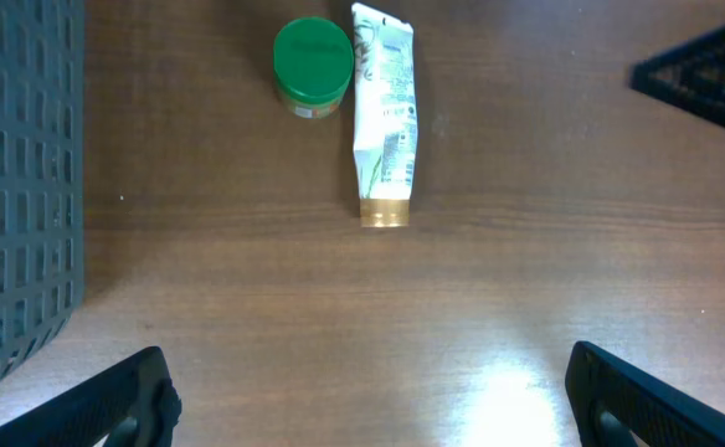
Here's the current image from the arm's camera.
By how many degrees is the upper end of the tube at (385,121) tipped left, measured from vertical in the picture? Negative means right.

1

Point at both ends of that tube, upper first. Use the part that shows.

(384,3) and (386,226)

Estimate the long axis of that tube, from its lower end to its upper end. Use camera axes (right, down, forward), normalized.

[-0.01, -1.00, 0.02]

